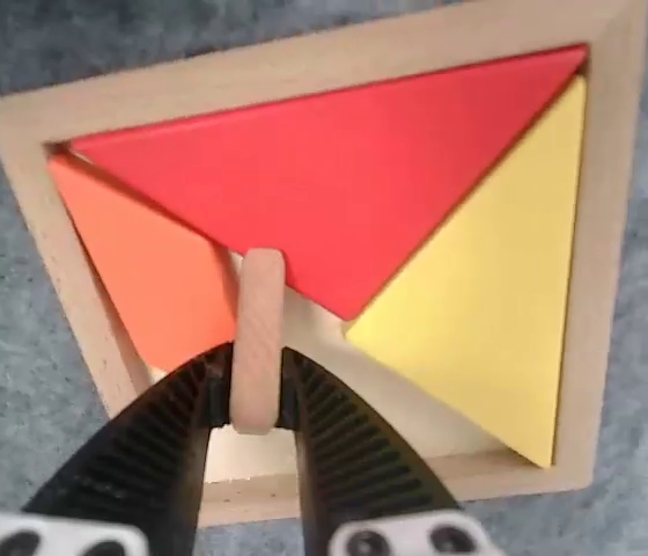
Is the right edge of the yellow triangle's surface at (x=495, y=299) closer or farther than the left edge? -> farther
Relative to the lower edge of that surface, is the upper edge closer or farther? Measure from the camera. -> closer
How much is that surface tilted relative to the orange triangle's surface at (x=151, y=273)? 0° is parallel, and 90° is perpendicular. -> 2 degrees
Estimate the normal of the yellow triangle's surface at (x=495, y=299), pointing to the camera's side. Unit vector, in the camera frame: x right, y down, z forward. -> x=0.11, y=0.47, z=-0.88
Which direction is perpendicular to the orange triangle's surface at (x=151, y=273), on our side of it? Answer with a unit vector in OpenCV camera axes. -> x=0.12, y=0.49, z=-0.87
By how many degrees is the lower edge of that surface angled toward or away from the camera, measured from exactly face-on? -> away by 29 degrees
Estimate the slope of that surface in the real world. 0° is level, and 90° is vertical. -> 2 degrees
